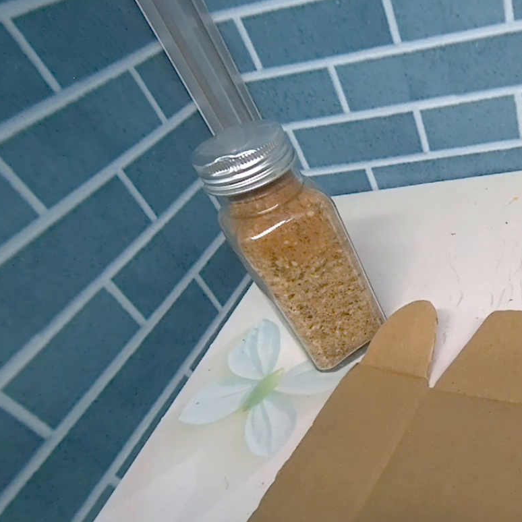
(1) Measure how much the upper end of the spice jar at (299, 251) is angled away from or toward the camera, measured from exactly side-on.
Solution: toward by 21 deg
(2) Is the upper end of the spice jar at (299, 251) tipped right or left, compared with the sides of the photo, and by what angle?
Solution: left by 30 deg
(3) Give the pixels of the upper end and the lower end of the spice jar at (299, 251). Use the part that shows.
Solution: (228, 128) and (357, 353)
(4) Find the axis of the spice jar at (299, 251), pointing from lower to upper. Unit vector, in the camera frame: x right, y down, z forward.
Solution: (-0.48, -0.81, -0.33)
